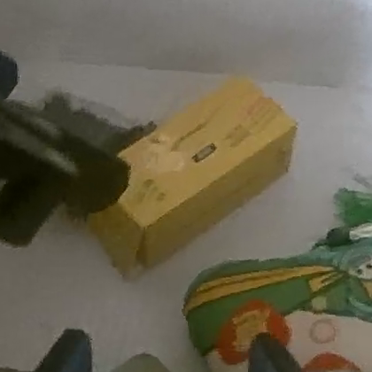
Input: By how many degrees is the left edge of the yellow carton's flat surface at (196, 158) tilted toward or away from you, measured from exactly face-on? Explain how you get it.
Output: Normal (right, down, forward): (-0.04, -0.53, -0.85)
Result: 2 deg away
